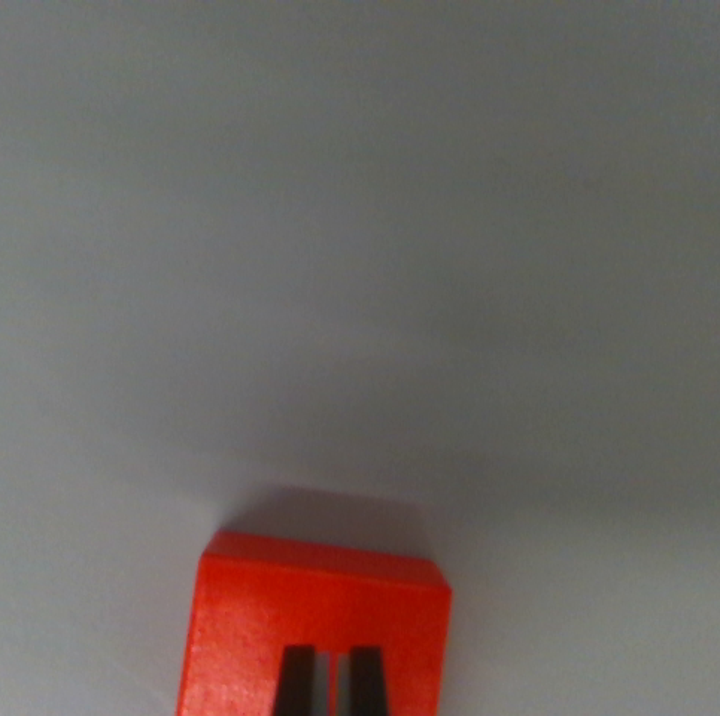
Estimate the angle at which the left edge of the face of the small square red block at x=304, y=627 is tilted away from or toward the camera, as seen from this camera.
1° toward.

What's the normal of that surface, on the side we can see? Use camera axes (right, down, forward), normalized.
x=0.07, y=-0.04, z=-1.00

